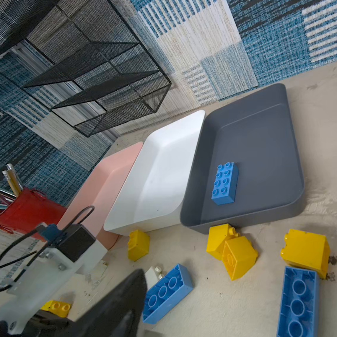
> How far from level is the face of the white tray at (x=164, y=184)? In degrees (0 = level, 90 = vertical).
1°
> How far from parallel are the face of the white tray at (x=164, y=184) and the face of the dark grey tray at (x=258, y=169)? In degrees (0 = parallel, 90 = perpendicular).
1°
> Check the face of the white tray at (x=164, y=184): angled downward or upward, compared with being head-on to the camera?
upward
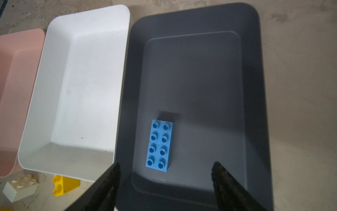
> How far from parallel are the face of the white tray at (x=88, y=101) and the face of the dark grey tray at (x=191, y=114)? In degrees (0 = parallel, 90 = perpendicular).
1°
